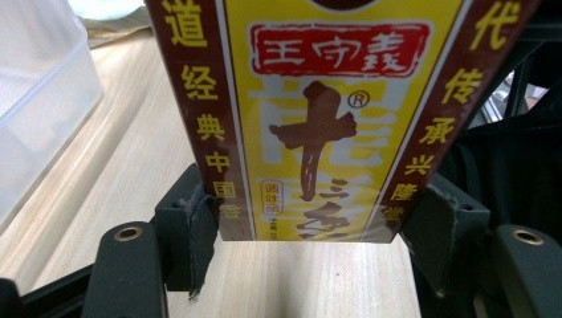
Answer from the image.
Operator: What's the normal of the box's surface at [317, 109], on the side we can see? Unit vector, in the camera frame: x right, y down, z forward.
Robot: (-0.03, 0.72, -0.70)
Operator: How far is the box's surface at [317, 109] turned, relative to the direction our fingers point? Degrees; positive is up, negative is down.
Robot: -28
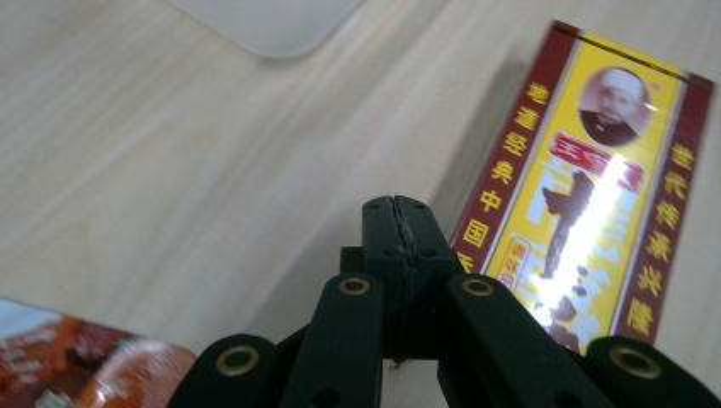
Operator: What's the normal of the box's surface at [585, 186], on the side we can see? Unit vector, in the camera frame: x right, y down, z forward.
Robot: (0.02, -0.28, -0.96)
